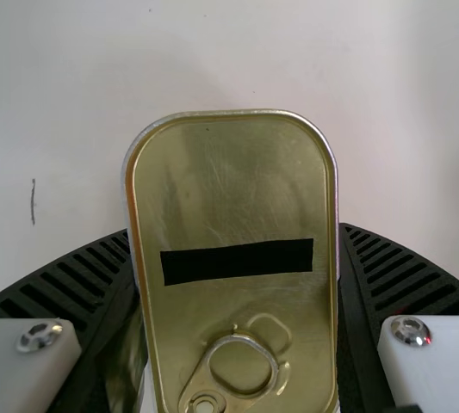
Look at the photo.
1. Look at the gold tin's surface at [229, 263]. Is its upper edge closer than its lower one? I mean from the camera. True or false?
True
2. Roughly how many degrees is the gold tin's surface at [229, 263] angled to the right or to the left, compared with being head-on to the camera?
0 deg
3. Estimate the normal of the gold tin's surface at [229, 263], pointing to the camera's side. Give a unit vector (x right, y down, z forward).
x=-0.01, y=0.14, z=-0.99
